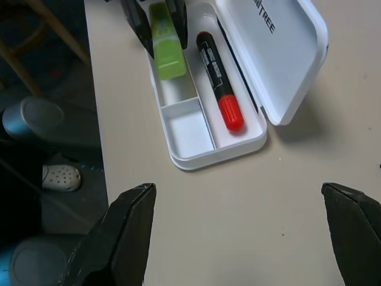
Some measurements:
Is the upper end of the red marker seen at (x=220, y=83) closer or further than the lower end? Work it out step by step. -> Ends: upper (x=202, y=31); lower (x=237, y=131)
Axis, lower to upper (right, down, forward): [-0.20, -0.81, 0.55]
Result: further
